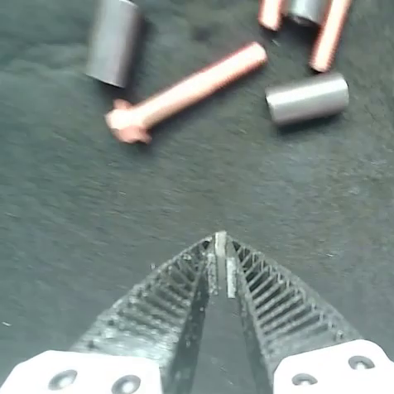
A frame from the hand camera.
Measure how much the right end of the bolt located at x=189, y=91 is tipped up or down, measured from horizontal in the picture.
Up by 29 degrees.
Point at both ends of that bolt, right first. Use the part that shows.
x=264, y=49 and x=112, y=133
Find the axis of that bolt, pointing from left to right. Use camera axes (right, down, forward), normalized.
(0.86, -0.47, -0.22)
